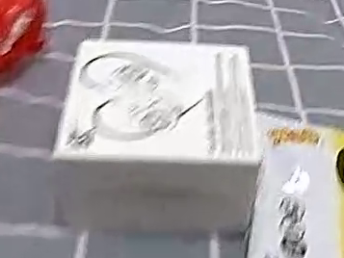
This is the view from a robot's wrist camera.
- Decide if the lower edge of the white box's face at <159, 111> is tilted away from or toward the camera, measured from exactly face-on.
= Toward
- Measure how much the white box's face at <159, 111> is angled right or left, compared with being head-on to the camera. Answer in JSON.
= {"direction": "right", "degrees": 2}
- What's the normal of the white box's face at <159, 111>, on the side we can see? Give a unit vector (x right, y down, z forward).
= [0.03, -0.73, -0.69]
